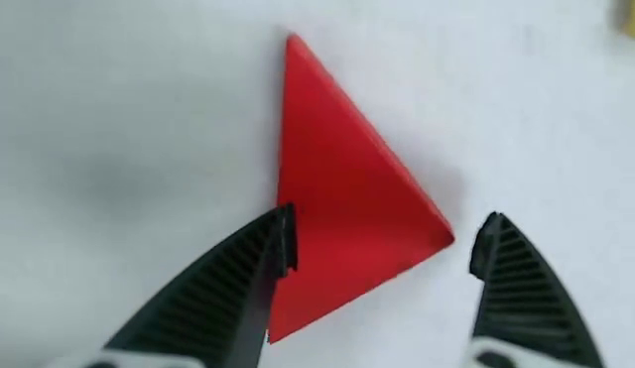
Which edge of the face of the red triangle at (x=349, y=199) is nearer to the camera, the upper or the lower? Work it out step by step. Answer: Normal (right, down, forward): [-0.12, 0.45, -0.88]
Result: The upper edge
